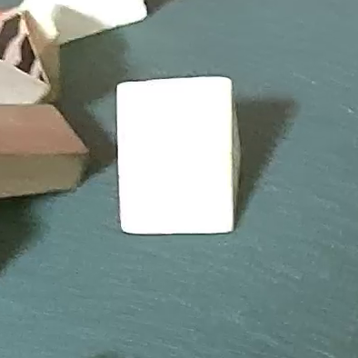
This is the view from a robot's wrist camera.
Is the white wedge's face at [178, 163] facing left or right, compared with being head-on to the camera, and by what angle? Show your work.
Normal (right, down, forward): x=-0.23, y=0.10, z=-0.97
Result: Left by 13 degrees
